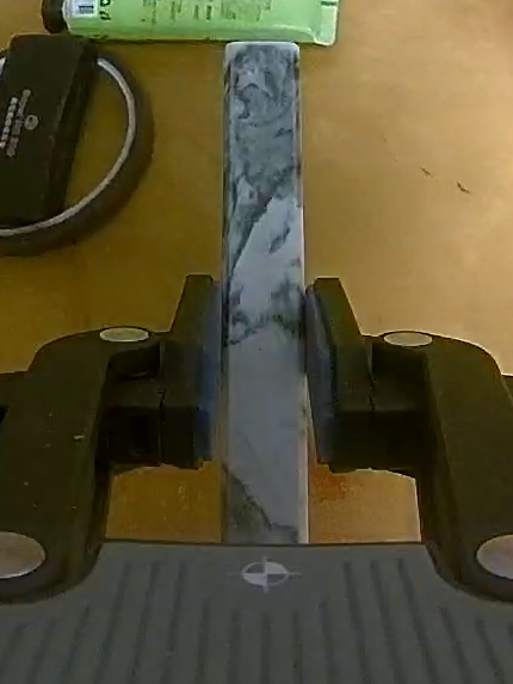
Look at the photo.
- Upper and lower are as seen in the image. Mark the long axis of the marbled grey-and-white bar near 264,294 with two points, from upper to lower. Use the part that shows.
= 266,42 and 262,543
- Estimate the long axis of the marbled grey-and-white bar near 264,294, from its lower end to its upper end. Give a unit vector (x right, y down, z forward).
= x=0.01, y=-0.95, z=0.32
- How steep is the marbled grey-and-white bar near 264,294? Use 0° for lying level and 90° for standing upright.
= 1 deg
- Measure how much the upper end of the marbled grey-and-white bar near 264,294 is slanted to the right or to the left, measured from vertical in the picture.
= 0 deg
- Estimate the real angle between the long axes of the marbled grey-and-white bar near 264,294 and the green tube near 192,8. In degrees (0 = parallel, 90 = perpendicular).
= 87 deg
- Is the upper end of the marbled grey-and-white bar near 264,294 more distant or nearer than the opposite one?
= More distant
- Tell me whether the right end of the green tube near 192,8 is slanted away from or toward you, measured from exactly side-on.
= Toward
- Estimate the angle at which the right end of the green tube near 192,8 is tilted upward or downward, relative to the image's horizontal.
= 1 deg up
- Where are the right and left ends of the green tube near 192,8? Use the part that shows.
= 341,5 and 43,12
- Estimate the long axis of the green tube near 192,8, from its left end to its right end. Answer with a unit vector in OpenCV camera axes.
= x=0.99, y=0.03, z=-0.12
